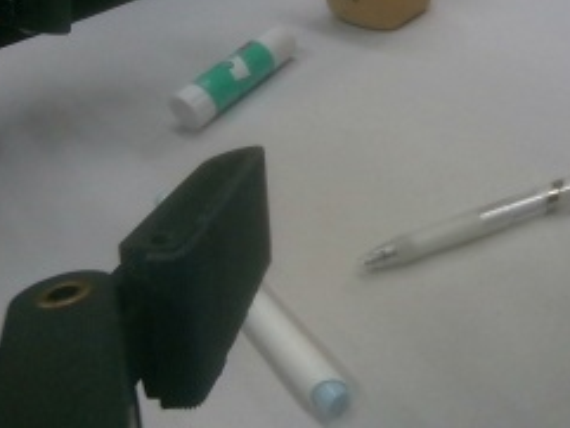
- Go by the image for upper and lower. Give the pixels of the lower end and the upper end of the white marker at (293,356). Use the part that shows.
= (342,411) and (246,302)
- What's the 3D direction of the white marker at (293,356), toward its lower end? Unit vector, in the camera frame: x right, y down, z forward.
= [0.51, 0.41, -0.76]
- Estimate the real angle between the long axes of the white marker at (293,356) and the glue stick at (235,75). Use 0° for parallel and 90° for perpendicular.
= 74°
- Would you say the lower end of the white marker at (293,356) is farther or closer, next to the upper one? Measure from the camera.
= closer
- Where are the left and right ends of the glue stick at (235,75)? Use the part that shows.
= (178,117) and (291,35)
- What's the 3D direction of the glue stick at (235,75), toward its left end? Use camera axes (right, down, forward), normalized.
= [-0.62, 0.66, -0.42]
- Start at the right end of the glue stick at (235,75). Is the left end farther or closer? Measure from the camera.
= closer
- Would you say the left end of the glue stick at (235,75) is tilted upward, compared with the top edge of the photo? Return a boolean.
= false
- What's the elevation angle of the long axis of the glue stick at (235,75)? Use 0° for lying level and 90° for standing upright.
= 1°
